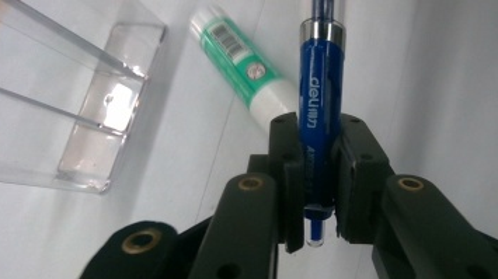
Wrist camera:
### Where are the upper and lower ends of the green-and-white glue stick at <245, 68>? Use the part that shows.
<198, 10> and <285, 118>

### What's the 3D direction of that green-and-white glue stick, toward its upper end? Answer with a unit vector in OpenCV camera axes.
[-0.49, -0.70, 0.52]

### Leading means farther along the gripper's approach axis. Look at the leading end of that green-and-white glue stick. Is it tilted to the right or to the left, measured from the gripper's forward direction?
to the left

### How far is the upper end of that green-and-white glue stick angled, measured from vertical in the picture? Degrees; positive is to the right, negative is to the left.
-39

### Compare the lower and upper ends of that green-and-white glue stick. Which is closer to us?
the lower end

